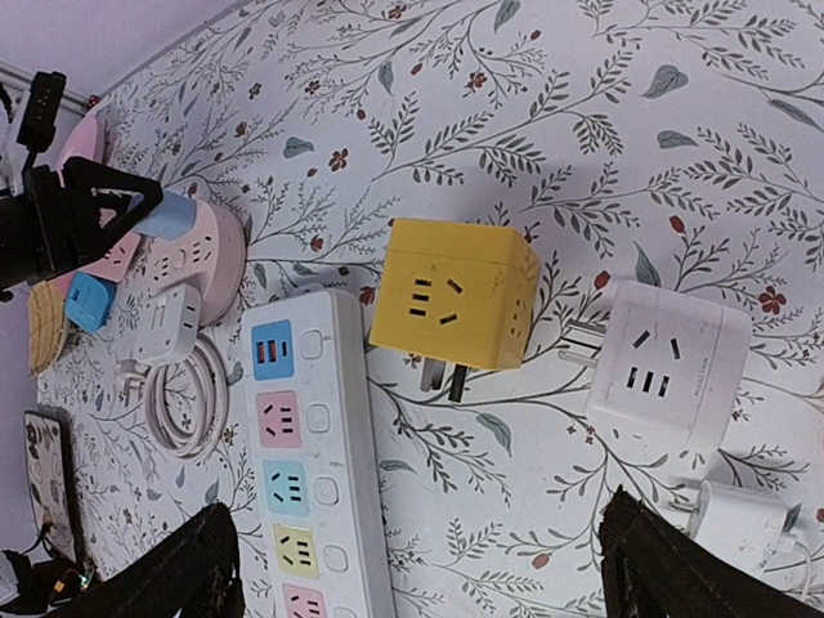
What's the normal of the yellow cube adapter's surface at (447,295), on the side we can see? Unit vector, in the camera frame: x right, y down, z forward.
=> (-0.44, -0.11, -0.89)
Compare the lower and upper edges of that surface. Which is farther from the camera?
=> The upper edge.
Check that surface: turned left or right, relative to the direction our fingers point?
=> Left.
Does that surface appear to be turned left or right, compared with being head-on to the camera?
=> Left.
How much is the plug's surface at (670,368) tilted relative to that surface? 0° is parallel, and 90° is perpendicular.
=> 1°.
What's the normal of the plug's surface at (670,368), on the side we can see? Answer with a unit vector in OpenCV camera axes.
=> (-0.45, -0.12, -0.89)
